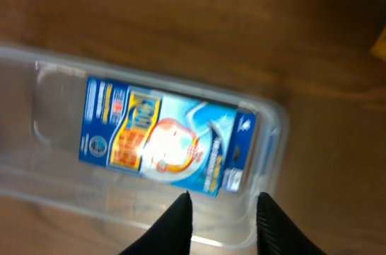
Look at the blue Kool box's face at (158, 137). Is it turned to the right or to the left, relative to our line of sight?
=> left
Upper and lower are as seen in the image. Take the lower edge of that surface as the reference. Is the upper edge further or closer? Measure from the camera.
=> closer
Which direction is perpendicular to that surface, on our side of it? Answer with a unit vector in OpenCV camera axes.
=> (-0.19, 0.19, -0.96)
